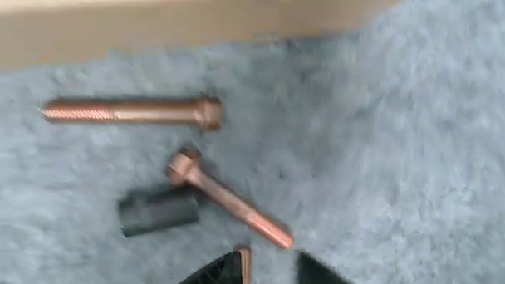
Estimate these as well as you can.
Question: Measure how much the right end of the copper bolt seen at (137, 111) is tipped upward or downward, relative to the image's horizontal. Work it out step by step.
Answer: Ends: right (221, 110); left (41, 112)
Result: Up by 1 degree

